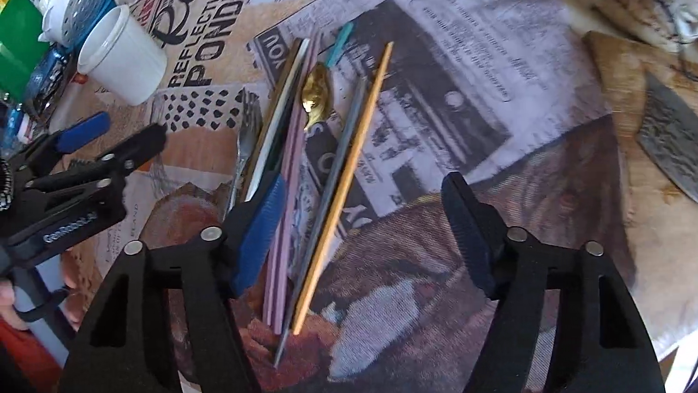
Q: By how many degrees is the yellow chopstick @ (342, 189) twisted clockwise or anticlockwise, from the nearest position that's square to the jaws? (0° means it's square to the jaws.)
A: clockwise by 22°
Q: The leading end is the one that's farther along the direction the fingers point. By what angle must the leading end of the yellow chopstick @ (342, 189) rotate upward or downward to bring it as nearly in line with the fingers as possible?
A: turn it downward by 52°
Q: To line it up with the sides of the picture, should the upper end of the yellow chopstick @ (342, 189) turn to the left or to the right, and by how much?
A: turn it to the left by 18°
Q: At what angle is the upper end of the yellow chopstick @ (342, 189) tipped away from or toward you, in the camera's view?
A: away from me by 7°
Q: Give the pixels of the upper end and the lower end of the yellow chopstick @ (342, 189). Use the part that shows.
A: (390, 42) and (293, 334)
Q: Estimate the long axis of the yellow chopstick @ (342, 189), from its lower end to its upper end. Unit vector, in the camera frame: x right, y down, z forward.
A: [0.31, -0.95, 0.08]
